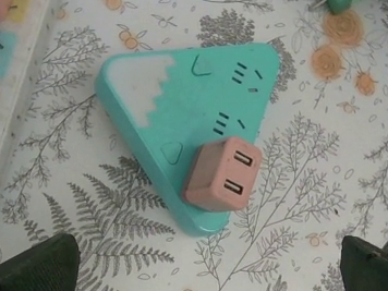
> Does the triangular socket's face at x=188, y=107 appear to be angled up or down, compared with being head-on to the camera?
up
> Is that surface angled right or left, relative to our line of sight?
right
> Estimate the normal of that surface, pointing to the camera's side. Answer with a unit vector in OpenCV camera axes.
[0.35, -0.21, -0.91]
